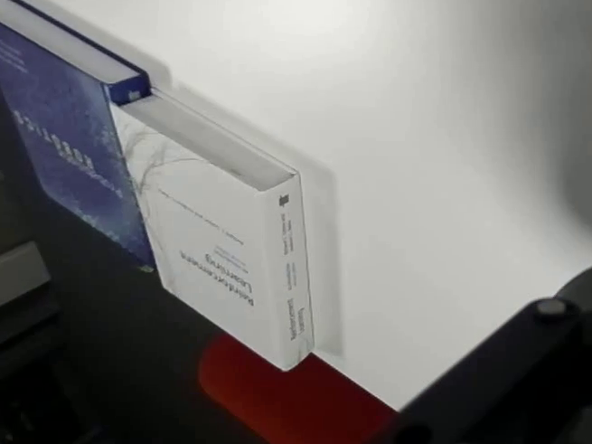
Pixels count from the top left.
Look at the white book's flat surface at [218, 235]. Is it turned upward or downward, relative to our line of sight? Down
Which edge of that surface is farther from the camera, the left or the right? Left
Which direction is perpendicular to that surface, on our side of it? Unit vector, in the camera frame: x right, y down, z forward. [-0.72, 0.49, -0.49]
